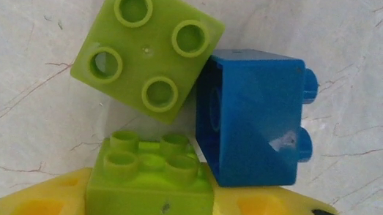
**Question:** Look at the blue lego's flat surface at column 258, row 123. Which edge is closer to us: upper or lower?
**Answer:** The upper edge.

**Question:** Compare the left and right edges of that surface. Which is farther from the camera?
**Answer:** The right edge.

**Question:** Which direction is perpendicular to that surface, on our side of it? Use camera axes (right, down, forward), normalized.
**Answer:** (0.18, 0.25, -0.95)

